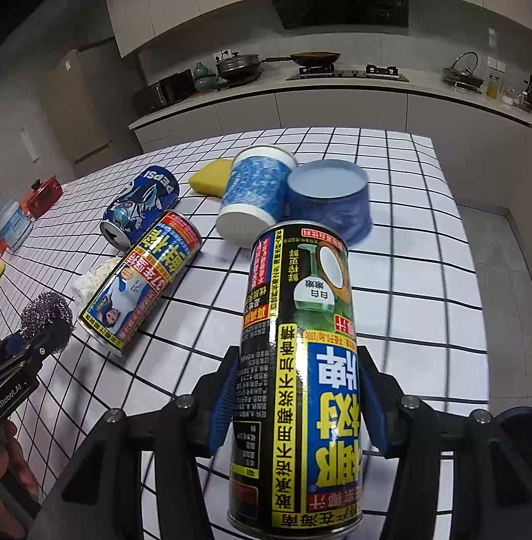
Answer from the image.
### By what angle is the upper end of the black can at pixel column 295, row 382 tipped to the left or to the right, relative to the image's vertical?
1° to the right

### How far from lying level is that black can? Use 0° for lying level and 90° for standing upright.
5°

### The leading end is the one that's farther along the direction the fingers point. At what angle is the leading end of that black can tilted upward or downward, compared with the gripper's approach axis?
45° upward

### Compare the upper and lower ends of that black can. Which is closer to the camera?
the lower end

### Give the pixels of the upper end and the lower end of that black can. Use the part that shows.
column 298, row 221 and column 292, row 539

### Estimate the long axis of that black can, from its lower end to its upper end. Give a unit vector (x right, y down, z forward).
(0.08, -0.83, 0.55)

